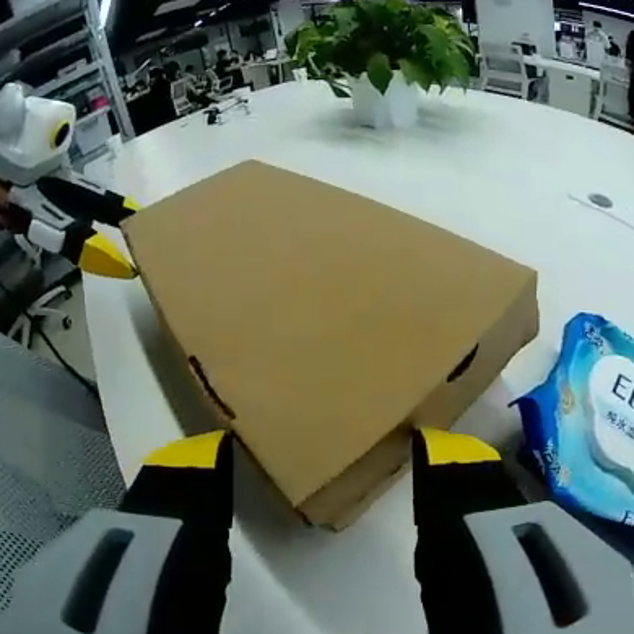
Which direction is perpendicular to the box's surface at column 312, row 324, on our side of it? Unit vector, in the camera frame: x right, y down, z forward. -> x=-0.16, y=-0.71, z=-0.69
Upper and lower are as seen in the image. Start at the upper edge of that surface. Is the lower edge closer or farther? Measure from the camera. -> Closer
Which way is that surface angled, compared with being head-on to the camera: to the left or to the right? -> To the left
